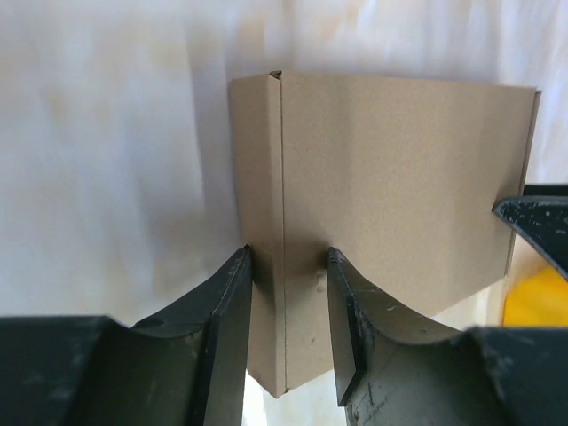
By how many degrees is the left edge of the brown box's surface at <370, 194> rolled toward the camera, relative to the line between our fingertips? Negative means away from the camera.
35
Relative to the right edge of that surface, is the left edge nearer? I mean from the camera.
yes
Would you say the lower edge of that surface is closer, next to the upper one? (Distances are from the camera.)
no
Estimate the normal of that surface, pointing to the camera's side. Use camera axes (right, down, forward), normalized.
(0.55, 0.22, -0.81)
